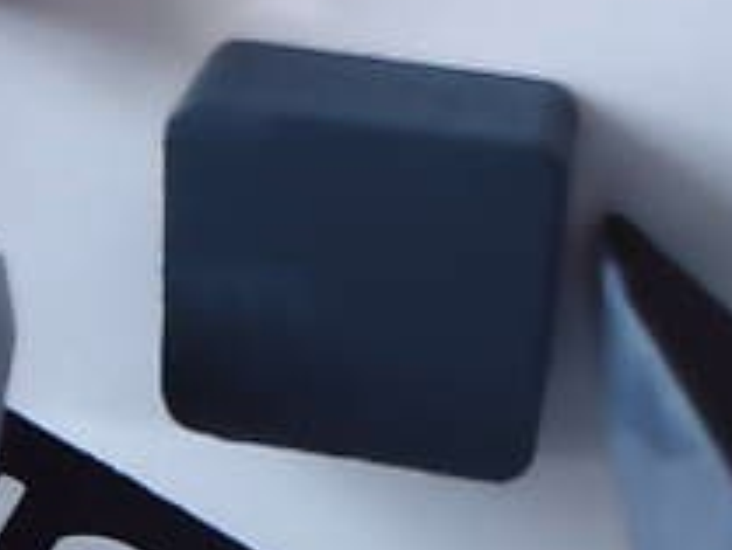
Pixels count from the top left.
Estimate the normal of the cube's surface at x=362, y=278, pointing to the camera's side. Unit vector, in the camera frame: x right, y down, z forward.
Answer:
(-0.18, 0.47, -0.86)
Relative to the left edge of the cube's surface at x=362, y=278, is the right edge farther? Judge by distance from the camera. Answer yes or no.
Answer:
no
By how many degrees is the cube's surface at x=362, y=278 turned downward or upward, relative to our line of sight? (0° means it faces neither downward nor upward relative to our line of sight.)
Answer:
downward by 29 degrees
